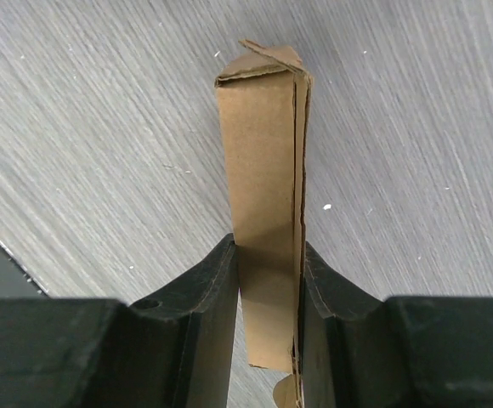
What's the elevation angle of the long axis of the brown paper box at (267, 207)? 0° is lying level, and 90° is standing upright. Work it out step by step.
Ends: upper (259, 40); lower (274, 375)
Axis, lower to upper (right, down, forward): (-0.07, -0.89, -0.44)
Up: (0.03, 0.31, -0.95)
Result: 8 deg
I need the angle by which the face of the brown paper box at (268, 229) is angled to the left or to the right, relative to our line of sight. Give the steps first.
Normal (right, down, forward): (-0.31, 0.43, -0.85)
Result: 17 deg to the left
